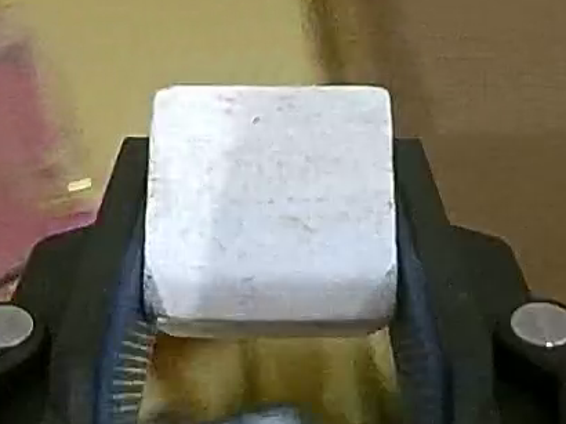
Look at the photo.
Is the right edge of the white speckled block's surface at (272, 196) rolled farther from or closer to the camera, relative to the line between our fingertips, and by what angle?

closer by 3 deg

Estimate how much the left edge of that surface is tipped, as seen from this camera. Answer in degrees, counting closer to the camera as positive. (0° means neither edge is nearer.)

-2

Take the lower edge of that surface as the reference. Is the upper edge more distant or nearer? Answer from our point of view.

more distant

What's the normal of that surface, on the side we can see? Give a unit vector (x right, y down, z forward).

[-0.03, -0.25, -0.97]

